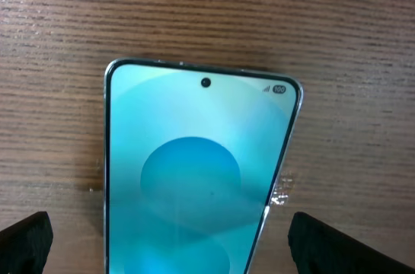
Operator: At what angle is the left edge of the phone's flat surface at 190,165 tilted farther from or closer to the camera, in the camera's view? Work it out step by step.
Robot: Normal (right, down, forward): (0.13, 0.36, -0.93)
Result: Closer by 5°.
